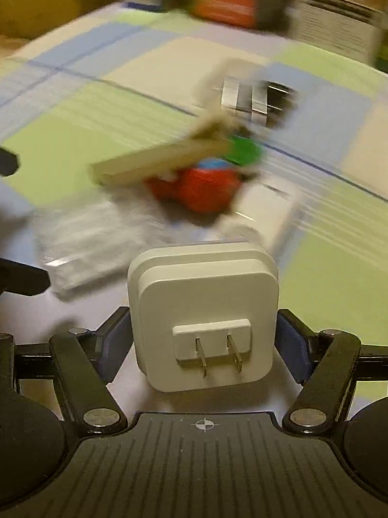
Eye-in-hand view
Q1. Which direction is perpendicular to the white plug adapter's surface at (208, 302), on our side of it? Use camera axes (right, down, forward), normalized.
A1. x=0.08, y=0.28, z=-0.96

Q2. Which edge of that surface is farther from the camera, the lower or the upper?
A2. lower

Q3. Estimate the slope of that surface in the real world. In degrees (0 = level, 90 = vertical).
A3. 49 degrees

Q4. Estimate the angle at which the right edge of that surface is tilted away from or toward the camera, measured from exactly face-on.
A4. away by 8 degrees

